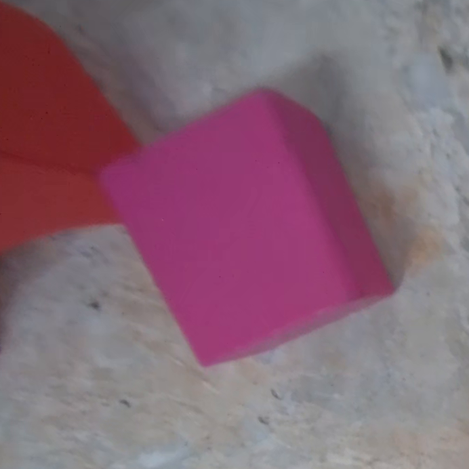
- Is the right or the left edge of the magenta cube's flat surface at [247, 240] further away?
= Left
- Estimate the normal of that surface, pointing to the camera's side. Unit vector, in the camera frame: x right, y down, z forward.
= (-0.60, -0.01, -0.80)
